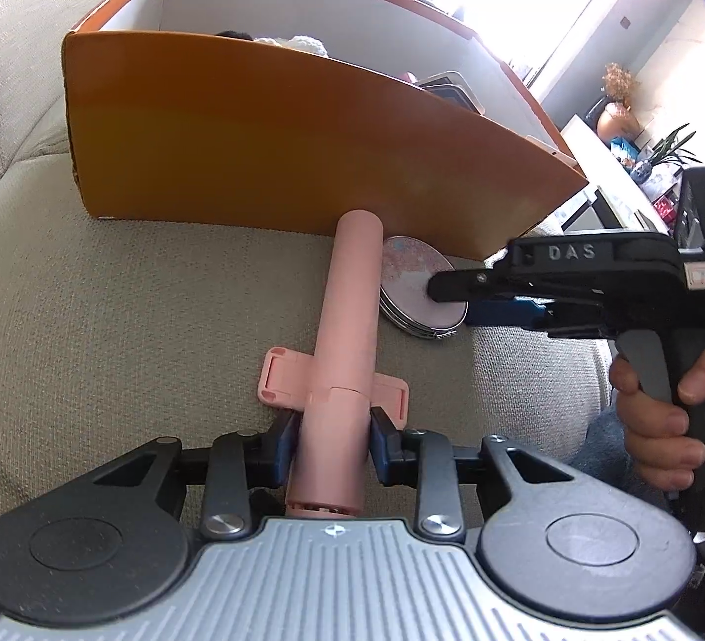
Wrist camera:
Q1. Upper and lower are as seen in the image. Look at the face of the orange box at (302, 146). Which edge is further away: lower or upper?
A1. Lower

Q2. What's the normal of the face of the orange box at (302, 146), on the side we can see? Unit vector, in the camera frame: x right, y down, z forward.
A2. [0.14, 0.92, -0.36]

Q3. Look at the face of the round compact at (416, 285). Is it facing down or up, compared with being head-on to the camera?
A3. Up

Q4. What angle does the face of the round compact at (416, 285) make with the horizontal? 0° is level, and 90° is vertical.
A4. 2°

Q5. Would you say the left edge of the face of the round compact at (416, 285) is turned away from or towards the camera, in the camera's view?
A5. Towards

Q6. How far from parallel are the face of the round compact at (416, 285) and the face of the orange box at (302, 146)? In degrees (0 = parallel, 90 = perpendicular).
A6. 87°

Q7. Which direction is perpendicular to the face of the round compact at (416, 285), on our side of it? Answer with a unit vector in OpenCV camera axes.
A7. [0.39, -0.44, -0.81]

